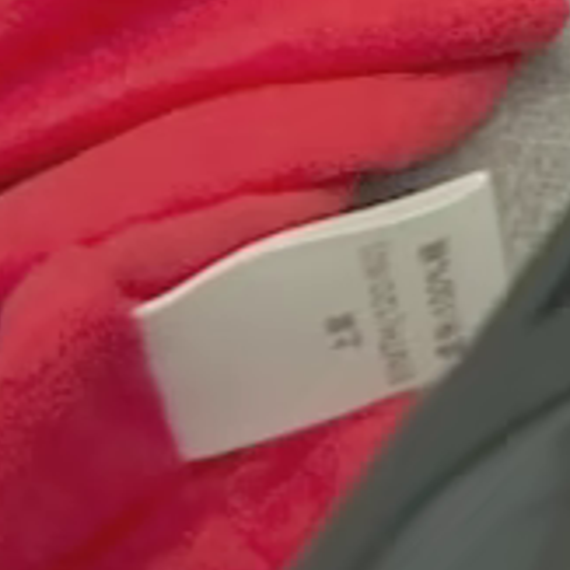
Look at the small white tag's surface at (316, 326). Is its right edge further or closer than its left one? further
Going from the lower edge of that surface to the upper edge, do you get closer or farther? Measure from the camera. closer
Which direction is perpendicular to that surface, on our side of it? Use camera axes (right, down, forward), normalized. (0.28, 0.69, -0.67)
